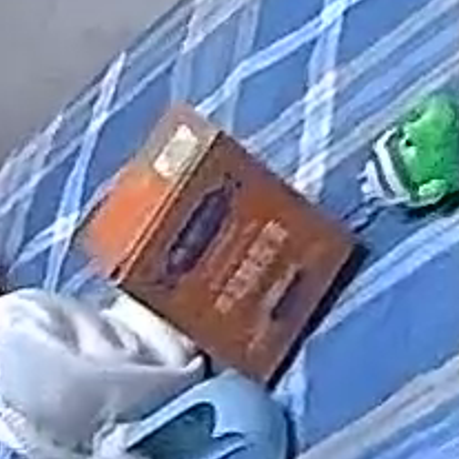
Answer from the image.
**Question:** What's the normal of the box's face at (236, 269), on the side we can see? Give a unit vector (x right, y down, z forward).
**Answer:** [0.27, 0.25, -0.93]

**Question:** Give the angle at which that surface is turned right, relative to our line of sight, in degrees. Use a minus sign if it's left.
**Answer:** 17

